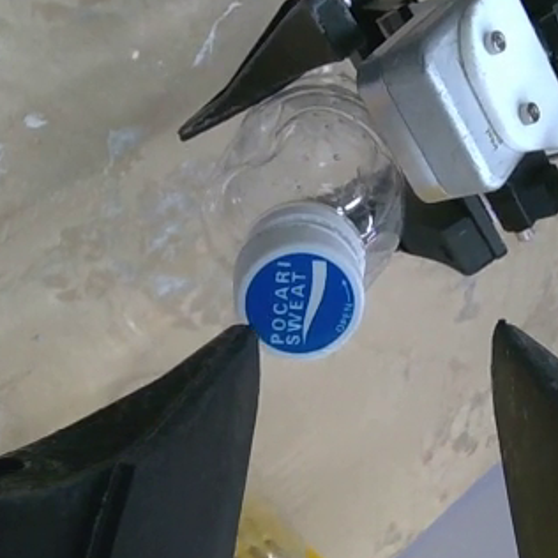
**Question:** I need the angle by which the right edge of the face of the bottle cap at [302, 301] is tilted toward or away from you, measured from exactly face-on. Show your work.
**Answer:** Normal (right, down, forward): [-0.08, 0.19, -0.98]
Result: Toward me by 3 degrees.

